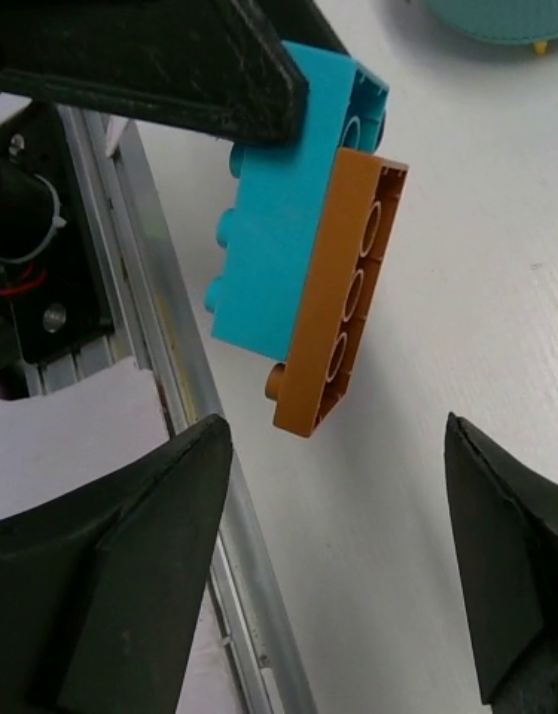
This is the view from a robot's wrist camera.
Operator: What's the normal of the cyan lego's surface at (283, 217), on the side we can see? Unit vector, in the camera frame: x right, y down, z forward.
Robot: x=-0.35, y=0.23, z=-0.91
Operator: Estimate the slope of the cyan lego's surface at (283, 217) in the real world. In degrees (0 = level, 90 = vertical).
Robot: 24°.
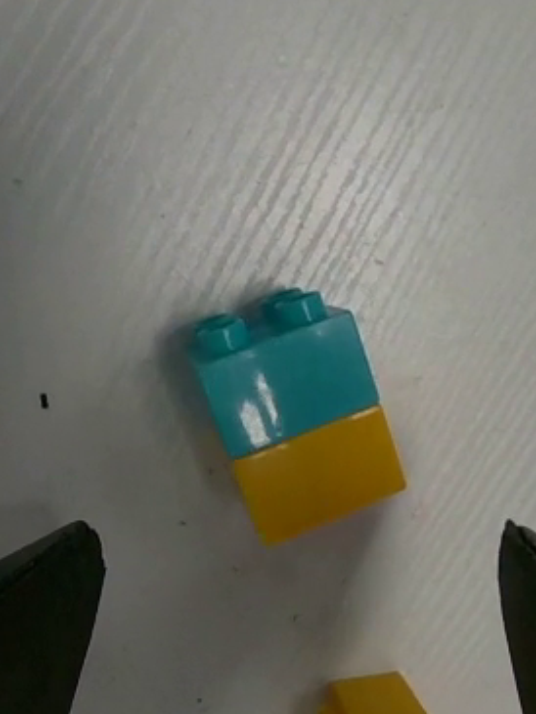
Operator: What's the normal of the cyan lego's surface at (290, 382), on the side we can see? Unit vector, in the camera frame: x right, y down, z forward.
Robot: x=0.17, y=0.08, z=-0.98
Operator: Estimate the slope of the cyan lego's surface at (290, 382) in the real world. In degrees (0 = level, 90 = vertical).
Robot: 3°.
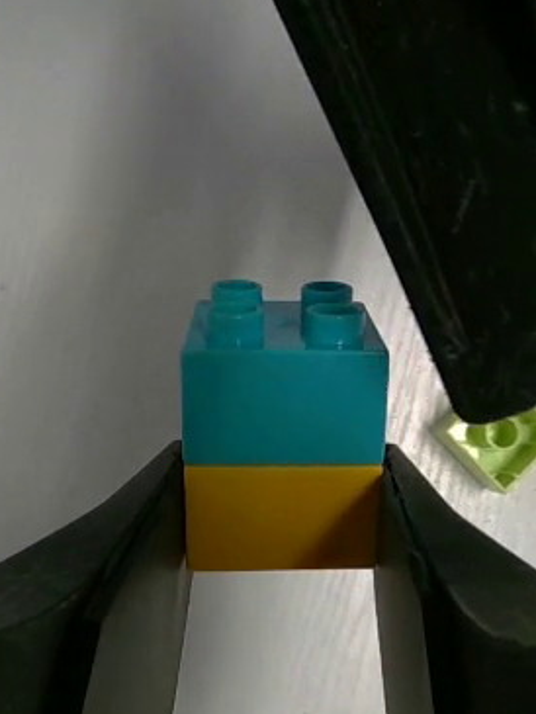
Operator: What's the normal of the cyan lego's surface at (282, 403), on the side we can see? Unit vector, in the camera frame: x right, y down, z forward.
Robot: x=0.03, y=0.31, z=-0.95
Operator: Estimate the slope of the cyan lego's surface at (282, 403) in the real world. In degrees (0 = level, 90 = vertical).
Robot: 25°.
